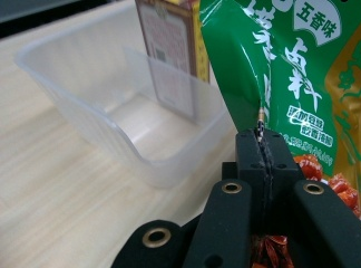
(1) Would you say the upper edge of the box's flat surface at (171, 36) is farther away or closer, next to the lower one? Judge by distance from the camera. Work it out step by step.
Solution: Normal (right, down, forward): (-0.64, 0.64, -0.42)
Result: Closer.
